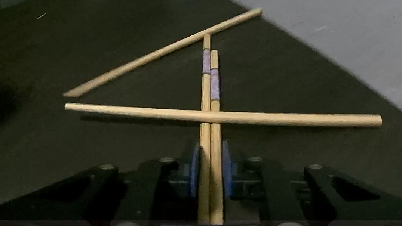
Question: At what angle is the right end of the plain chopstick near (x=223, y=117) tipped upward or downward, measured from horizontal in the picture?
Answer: 3 degrees downward

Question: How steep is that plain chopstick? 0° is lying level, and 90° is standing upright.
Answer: 1 degree

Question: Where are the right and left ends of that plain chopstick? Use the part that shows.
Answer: (x=382, y=121) and (x=64, y=106)

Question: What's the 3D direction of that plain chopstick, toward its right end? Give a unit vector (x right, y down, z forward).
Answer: x=1.00, y=0.05, z=-0.08

